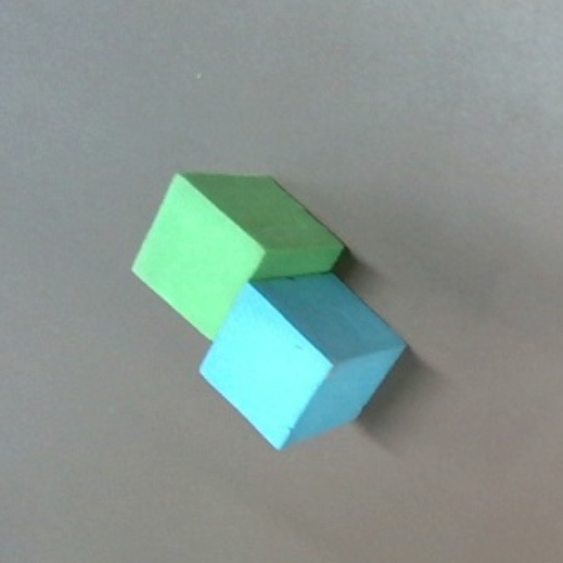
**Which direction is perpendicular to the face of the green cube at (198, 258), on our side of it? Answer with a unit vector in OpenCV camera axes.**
(-0.65, 0.10, -0.75)

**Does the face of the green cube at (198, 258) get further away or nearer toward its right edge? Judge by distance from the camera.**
Nearer.

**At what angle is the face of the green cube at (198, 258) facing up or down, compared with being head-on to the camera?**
7° down.

